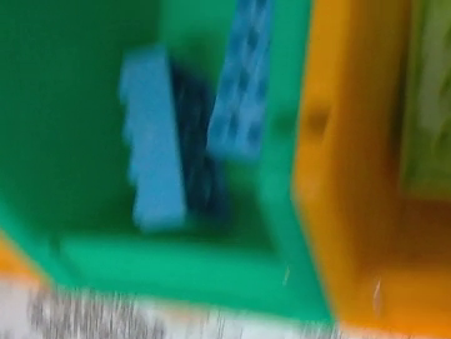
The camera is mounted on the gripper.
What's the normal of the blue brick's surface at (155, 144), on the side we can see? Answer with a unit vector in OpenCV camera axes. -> x=-0.52, y=-0.21, z=-0.83
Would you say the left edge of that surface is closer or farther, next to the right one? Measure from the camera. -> Farther
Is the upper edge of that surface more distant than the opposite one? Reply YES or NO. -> YES
